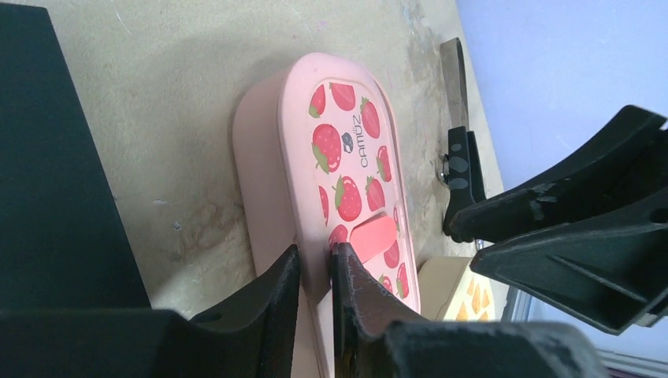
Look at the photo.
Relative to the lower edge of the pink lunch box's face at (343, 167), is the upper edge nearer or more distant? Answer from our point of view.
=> more distant
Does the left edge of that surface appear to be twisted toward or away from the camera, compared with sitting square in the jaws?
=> toward
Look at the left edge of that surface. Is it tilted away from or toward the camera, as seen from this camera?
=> toward
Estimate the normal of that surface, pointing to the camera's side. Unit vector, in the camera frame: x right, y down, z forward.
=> [0.75, -0.09, -0.65]
